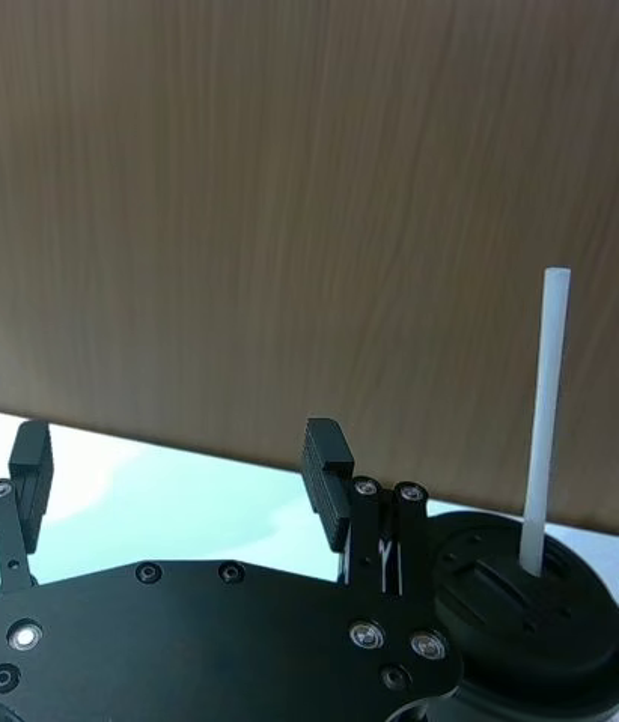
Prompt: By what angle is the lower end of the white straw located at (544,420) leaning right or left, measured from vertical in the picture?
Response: left by 6 degrees

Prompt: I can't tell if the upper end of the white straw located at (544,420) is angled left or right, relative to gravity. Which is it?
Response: left

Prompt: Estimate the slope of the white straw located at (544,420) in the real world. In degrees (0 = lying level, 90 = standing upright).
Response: 74 degrees

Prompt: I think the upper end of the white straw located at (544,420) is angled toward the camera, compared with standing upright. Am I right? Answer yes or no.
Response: no

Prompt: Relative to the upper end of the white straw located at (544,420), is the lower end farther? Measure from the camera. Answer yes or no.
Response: yes

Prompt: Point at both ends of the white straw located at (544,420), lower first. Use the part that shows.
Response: (529,574) and (558,268)

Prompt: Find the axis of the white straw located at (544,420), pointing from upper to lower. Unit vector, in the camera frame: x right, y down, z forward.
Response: [0.02, 0.95, 0.30]

